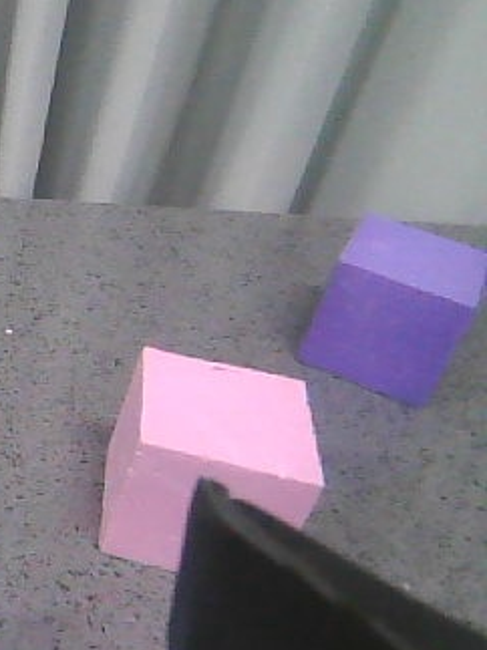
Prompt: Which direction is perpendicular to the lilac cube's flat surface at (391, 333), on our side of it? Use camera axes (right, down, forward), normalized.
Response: [-0.29, 0.46, -0.84]

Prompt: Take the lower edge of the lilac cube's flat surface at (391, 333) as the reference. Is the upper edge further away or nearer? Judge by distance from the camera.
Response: nearer

